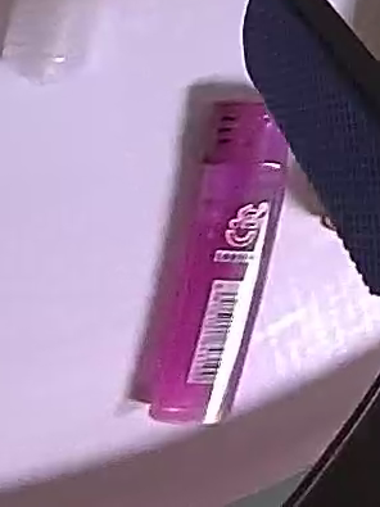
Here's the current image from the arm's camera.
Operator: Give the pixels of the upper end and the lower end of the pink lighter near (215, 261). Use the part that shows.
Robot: (250, 93) and (167, 425)
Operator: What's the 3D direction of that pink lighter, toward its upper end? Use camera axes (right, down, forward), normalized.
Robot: x=0.18, y=-0.96, z=-0.20
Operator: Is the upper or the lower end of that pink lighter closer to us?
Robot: upper
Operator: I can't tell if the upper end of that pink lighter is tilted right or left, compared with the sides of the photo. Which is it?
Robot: right
